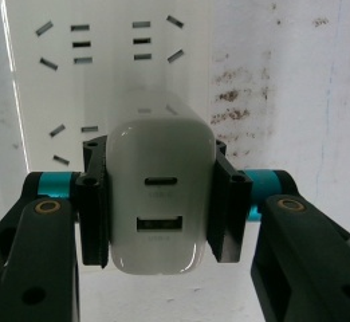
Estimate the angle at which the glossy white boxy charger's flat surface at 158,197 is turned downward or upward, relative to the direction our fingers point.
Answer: 1° downward
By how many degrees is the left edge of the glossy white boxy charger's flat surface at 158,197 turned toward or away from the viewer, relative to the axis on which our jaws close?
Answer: 0°
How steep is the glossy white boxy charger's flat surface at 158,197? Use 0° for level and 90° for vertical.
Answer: 5°
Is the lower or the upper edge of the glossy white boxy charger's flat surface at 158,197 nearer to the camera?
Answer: the upper edge
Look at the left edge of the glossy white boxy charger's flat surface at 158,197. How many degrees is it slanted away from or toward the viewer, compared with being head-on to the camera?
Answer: 8° toward the viewer
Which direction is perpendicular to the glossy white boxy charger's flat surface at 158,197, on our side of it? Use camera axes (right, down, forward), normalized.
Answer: [0.17, 0.32, -0.93]
